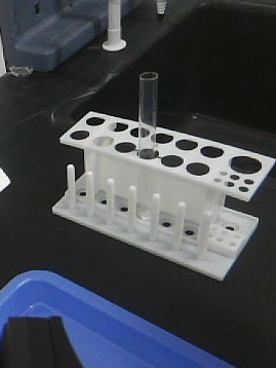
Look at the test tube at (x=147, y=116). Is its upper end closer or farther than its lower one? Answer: closer
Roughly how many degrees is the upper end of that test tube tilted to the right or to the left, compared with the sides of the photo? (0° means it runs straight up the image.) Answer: 1 deg to the right
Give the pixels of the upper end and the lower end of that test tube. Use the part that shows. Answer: (x=148, y=72) and (x=146, y=158)
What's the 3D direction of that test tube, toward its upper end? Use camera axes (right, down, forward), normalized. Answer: (-0.01, -0.71, -0.70)
